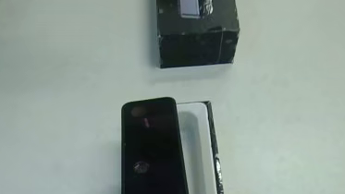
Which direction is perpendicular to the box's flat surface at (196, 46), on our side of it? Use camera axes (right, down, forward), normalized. [0.04, 0.69, -0.72]
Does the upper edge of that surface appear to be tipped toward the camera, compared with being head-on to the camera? Yes
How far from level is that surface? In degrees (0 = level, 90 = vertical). 86 degrees
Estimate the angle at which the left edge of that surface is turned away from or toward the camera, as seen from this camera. Toward the camera by 6 degrees
